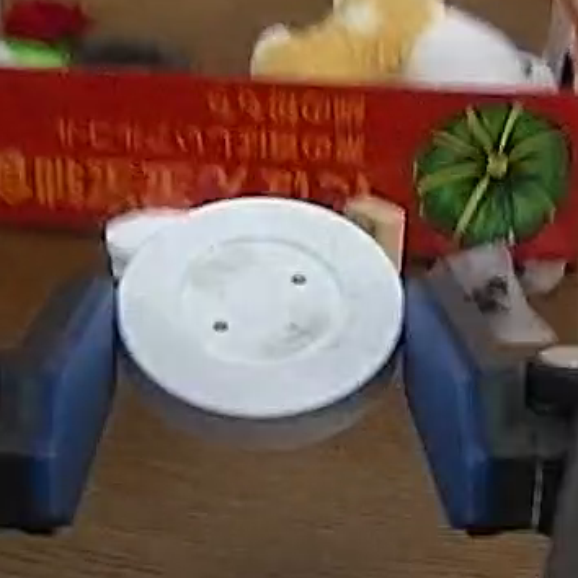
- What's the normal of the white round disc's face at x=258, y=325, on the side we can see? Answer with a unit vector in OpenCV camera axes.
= x=-0.02, y=-0.59, z=-0.81
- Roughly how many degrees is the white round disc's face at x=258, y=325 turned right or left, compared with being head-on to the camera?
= Left by 2°
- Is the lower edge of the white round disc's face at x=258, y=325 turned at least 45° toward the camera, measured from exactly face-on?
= No
